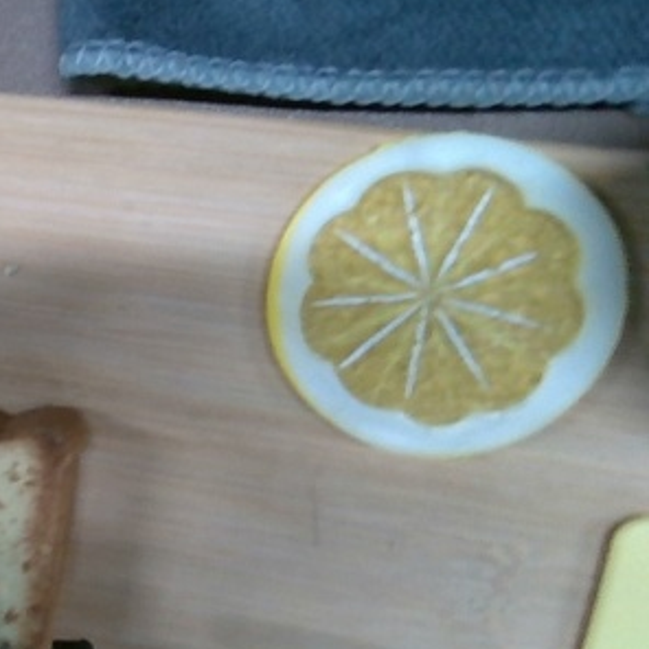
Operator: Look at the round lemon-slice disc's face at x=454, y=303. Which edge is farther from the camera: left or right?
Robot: Right.
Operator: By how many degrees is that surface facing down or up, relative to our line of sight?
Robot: Down by 8°.
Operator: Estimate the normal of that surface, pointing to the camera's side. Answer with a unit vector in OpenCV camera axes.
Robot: [0.13, 0.15, -0.98]
